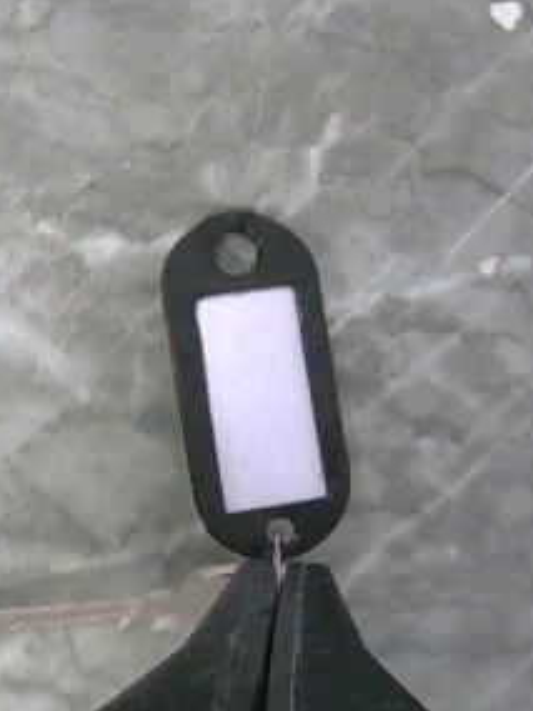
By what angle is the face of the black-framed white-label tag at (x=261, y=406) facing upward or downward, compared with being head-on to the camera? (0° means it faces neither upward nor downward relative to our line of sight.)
down by 3°
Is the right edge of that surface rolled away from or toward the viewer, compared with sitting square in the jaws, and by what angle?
away by 11°
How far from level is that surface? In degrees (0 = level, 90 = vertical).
12°
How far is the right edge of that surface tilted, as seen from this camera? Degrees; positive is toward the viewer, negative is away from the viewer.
-7
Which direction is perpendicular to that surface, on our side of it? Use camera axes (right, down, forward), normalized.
x=0.13, y=0.00, z=-0.99
